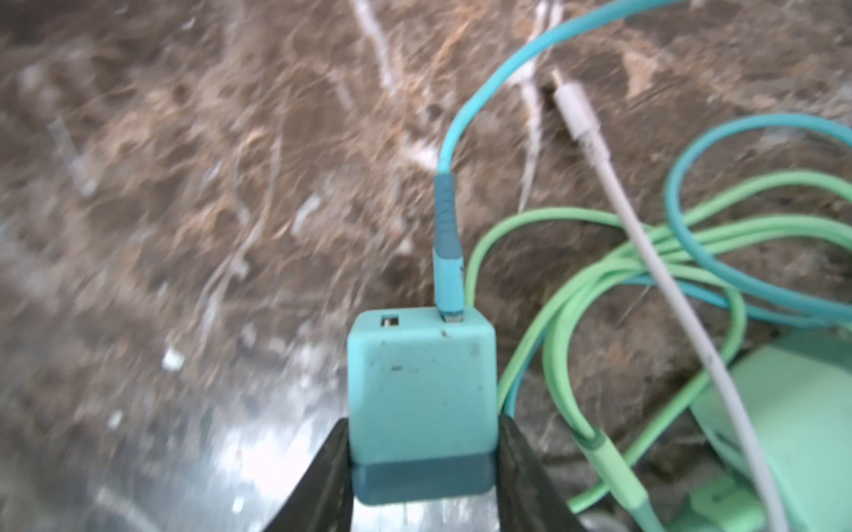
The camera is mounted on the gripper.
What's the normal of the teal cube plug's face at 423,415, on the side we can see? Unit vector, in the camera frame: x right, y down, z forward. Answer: [0.05, 0.03, -1.00]
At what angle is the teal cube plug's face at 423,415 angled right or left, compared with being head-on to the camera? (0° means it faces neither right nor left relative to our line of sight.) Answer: Right by 3°
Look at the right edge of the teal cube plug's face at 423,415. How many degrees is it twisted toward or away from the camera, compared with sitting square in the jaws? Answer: Away from the camera by 2°
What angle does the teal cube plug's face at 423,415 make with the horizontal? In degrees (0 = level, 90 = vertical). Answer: 4°
